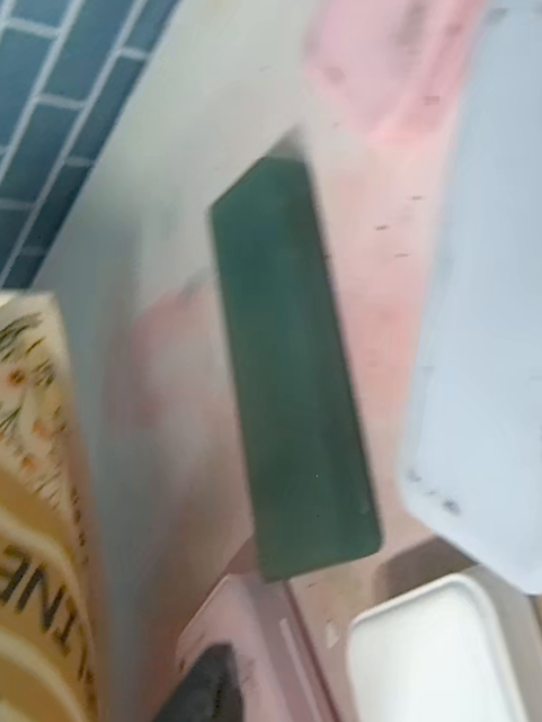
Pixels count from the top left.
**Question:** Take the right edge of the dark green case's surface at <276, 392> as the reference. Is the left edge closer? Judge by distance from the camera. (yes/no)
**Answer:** No

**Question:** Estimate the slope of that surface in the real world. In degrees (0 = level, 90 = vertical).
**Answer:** 2 degrees

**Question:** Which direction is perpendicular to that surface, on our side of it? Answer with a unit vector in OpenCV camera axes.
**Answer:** (-0.81, 0.01, -0.59)

